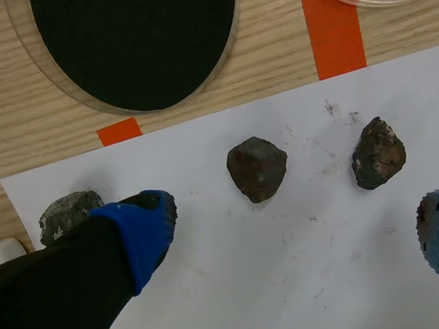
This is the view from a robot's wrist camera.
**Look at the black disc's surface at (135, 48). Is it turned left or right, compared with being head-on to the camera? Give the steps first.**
Normal (right, down, forward): (-0.23, 0.17, -0.96)
Result: Left

